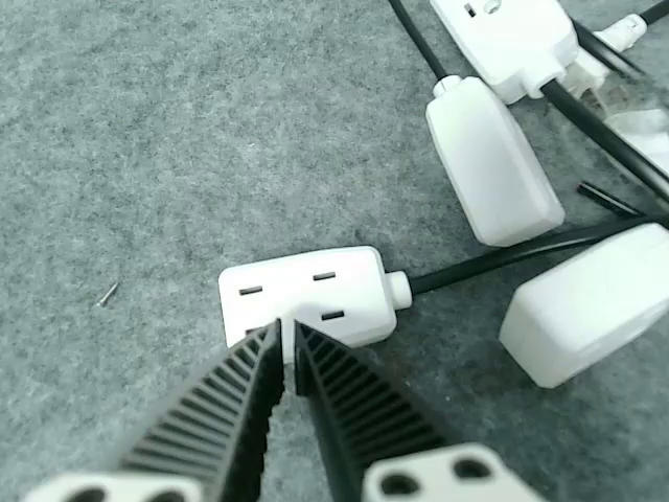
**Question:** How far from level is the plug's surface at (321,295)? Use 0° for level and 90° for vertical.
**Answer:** 6°.

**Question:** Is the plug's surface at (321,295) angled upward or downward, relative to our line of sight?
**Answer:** Upward.

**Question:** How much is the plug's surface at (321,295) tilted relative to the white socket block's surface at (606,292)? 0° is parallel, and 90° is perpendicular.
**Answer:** 15°.

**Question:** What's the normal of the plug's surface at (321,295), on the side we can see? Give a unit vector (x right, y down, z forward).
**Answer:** x=0.02, y=-0.26, z=-0.97

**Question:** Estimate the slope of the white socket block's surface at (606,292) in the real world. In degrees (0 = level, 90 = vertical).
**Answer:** 10°.

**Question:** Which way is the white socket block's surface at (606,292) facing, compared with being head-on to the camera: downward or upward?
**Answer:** Upward.

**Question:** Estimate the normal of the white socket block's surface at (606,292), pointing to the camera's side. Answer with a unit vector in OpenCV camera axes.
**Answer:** x=-0.18, y=-0.41, z=-0.89

